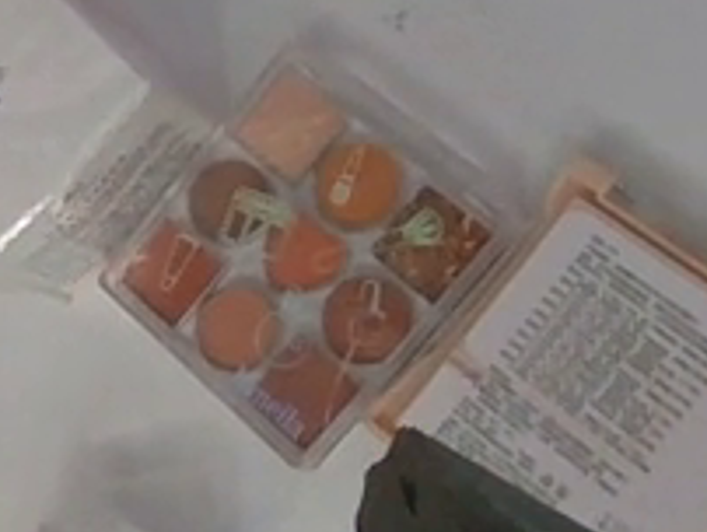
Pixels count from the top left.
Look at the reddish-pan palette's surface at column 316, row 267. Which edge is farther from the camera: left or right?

Left

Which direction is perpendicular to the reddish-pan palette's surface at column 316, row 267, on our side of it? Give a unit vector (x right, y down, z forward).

x=-0.30, y=-0.17, z=-0.94

